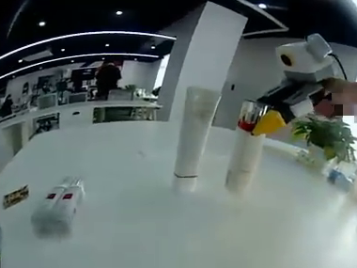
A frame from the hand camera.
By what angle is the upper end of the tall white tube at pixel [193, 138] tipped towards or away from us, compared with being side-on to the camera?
Towards us by 12 degrees.
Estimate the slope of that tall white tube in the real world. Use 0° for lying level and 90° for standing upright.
89 degrees.
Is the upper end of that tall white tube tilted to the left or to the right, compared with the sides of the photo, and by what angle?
To the right by 13 degrees.
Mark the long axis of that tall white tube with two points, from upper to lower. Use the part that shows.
[206, 88] and [182, 190]
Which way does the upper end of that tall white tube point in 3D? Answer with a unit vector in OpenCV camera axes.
(0.16, -0.97, -0.19)
